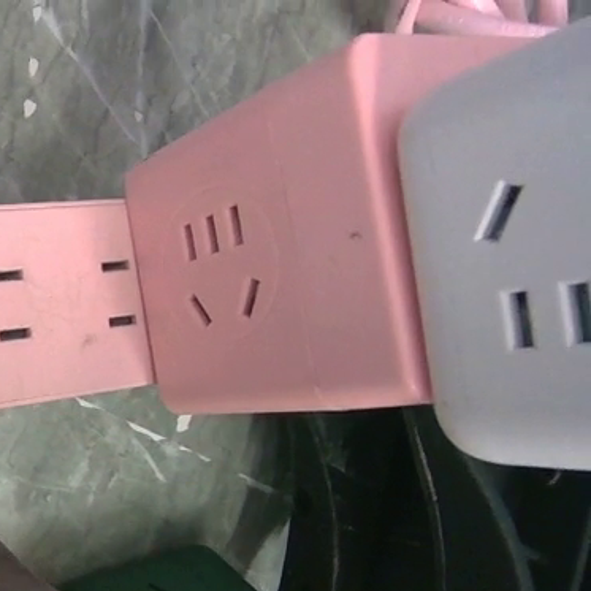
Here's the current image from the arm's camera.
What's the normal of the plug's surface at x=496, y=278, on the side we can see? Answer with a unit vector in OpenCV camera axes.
[-0.64, 0.13, -0.76]

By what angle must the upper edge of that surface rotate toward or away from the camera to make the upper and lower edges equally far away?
Turn it away from the camera by 7 deg

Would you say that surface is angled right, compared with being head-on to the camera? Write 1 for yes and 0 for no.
0

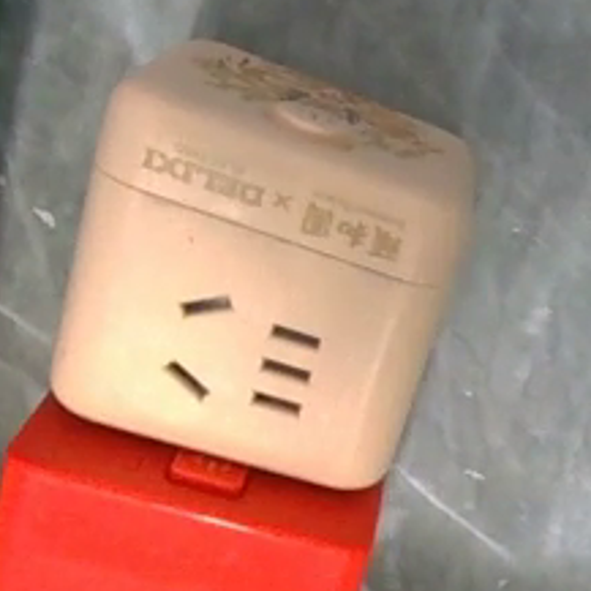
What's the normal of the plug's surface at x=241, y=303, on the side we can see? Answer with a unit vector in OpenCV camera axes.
[-0.15, 0.32, -0.94]

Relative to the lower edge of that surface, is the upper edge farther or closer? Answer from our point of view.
Closer

